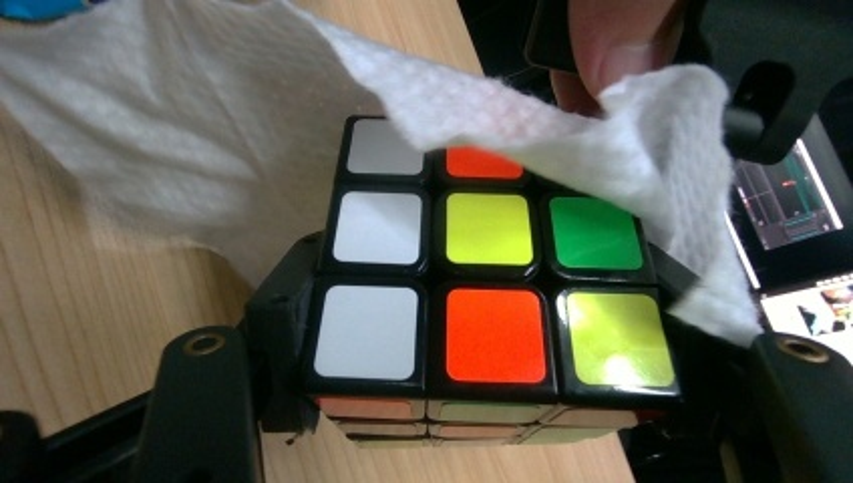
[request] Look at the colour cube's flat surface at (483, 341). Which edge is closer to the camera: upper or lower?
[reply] lower
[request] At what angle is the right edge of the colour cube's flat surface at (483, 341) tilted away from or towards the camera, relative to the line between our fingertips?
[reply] towards by 1°
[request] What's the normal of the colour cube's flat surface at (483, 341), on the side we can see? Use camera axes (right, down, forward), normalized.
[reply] x=0.00, y=-0.51, z=-0.86
